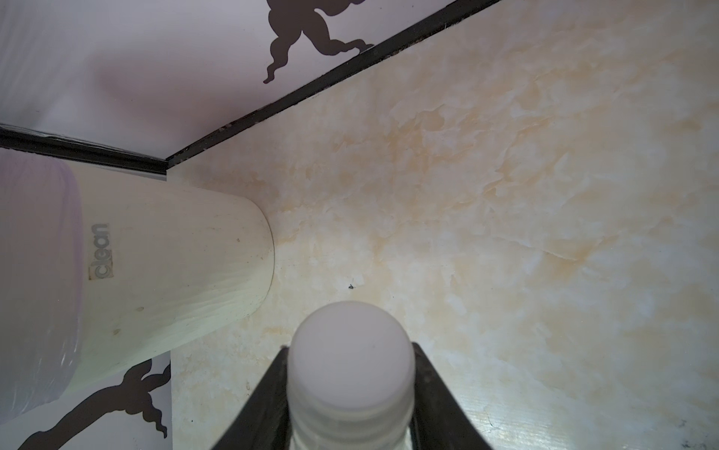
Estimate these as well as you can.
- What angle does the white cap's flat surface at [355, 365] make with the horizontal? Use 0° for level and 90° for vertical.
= 60°
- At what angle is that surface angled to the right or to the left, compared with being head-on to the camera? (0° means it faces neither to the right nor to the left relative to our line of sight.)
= 1° right
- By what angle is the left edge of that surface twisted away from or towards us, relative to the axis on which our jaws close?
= 0°
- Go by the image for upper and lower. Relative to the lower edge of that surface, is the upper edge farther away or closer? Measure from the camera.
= farther away
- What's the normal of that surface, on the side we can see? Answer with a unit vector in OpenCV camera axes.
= [0.03, -0.82, -0.58]
